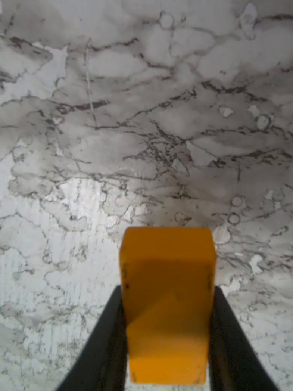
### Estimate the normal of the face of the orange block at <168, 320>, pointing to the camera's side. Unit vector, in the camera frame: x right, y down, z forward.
[-0.11, 0.47, -0.88]

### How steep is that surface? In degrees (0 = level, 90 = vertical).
3 degrees.

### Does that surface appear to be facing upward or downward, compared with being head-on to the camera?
Down.

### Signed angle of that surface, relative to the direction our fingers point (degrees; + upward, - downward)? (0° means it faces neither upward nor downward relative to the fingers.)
7

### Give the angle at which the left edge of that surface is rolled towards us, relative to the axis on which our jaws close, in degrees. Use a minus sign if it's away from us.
-2

